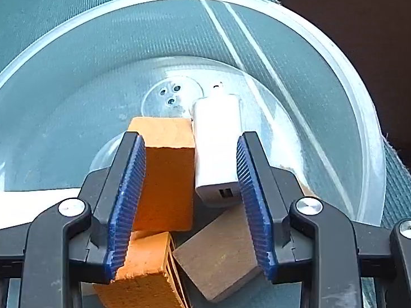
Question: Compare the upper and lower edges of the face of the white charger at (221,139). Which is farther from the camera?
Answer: the upper edge

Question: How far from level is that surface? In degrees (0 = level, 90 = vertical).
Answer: 6 degrees

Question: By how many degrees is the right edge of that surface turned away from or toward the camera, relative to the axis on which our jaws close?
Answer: 9 degrees toward the camera

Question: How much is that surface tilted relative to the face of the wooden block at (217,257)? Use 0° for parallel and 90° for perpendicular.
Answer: 5 degrees

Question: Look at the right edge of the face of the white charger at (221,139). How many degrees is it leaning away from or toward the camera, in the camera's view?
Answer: 6 degrees toward the camera

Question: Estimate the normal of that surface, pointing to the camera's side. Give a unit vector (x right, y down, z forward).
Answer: x=-0.12, y=-0.47, z=-0.87

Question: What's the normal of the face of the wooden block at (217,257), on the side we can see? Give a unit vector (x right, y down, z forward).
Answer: x=-0.20, y=-0.43, z=-0.88

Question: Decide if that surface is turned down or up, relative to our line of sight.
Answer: up

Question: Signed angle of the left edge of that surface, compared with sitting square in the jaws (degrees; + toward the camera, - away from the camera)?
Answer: -13

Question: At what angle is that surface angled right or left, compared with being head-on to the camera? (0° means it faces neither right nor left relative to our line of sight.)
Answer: 10 degrees left

